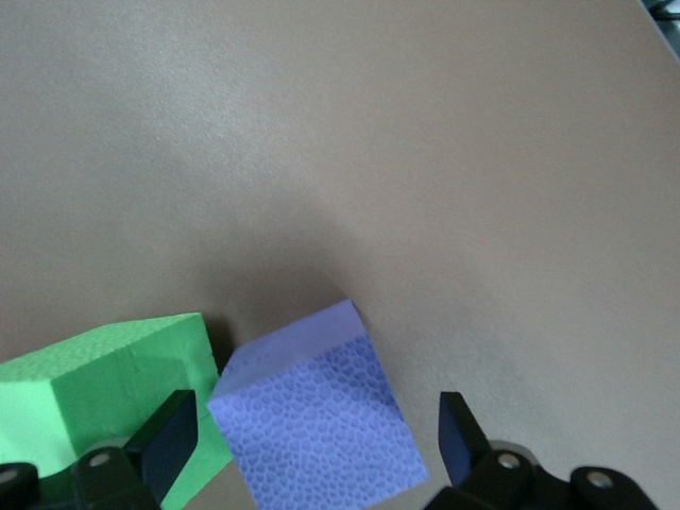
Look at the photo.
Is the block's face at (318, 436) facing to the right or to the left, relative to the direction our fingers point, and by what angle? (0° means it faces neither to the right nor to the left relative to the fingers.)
right by 5 degrees
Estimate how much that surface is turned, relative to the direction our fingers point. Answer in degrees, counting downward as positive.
2
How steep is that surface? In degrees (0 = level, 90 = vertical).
1 degree
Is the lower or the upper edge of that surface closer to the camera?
upper
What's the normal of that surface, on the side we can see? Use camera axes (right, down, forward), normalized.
[0.07, 0.10, -0.99]
